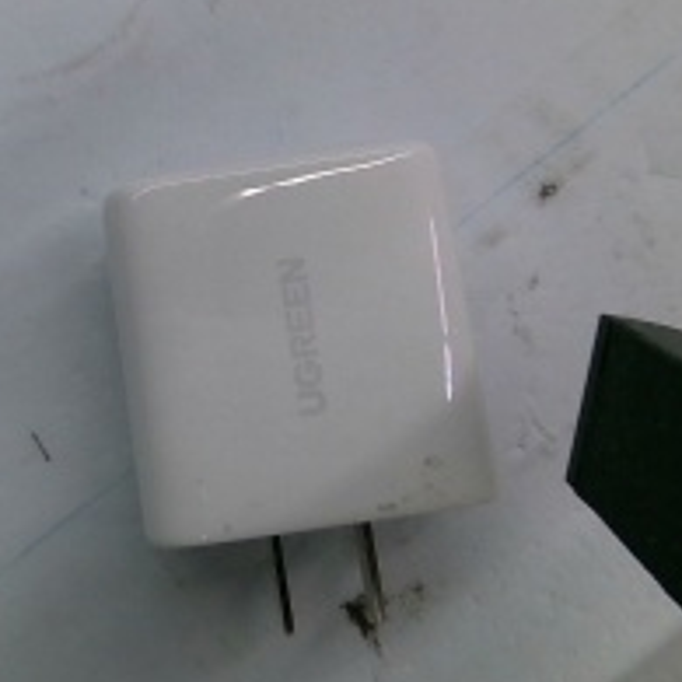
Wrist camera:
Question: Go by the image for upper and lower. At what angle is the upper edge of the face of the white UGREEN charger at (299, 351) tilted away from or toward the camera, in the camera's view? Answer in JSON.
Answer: {"direction": "away", "degrees": 3}

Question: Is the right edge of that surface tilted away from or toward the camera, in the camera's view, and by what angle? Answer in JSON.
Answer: {"direction": "away", "degrees": 7}

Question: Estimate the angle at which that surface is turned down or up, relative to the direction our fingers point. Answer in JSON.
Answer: {"direction": "up", "degrees": 21}

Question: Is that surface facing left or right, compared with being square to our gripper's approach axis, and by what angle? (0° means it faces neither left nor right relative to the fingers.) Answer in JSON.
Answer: {"direction": "left", "degrees": 3}

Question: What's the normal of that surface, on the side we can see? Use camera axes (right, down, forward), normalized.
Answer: x=0.18, y=-0.06, z=-0.98

